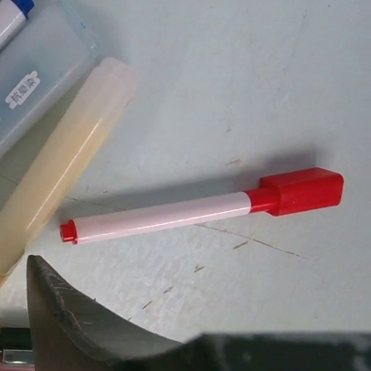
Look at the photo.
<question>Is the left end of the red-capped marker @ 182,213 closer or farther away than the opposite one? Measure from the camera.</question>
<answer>Closer.</answer>
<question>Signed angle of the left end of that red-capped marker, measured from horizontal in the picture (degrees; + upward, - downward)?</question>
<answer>-10</answer>
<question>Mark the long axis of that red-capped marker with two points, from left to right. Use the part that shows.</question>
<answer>60,235 and 344,185</answer>
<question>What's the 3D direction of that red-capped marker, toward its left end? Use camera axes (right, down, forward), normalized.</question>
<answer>[-0.88, 0.16, -0.44]</answer>
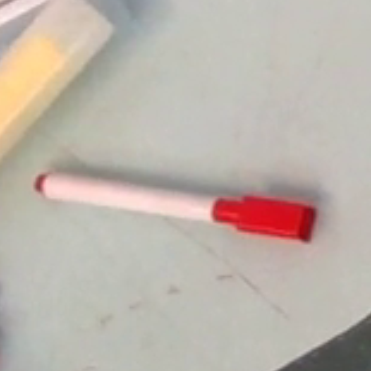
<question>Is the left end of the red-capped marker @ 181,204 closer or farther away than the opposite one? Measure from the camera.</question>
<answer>Farther away.</answer>
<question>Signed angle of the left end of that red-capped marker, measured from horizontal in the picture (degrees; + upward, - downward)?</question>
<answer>8</answer>
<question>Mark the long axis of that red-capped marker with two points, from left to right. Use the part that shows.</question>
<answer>34,182 and 315,224</answer>
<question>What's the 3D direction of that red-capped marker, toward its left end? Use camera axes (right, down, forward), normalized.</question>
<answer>[-0.83, -0.14, 0.54]</answer>
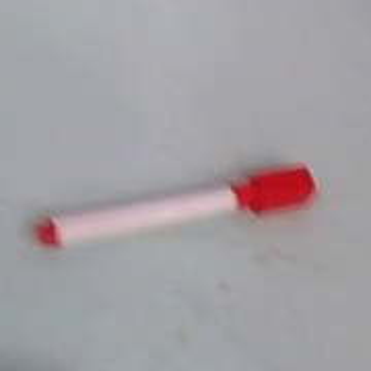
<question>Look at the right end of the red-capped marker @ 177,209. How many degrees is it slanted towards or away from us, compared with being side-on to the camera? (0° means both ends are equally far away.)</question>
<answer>21 degrees away.</answer>
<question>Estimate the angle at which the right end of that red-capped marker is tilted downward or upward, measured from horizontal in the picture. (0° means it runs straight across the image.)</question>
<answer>11 degrees up.</answer>
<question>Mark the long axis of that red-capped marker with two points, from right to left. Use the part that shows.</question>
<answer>315,182 and 34,238</answer>
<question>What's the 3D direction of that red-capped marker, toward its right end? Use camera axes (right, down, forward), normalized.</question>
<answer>[0.91, -0.18, 0.37]</answer>
